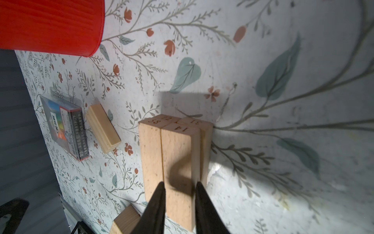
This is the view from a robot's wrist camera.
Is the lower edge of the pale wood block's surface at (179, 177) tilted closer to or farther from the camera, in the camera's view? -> farther from the camera
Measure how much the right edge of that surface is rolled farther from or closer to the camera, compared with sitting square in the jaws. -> 32 degrees closer to the camera
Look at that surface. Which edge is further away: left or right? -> the left edge
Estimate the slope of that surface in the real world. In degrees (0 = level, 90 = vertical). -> 1 degree
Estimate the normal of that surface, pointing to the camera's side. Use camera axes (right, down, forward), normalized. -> x=-0.48, y=0.25, z=-0.84
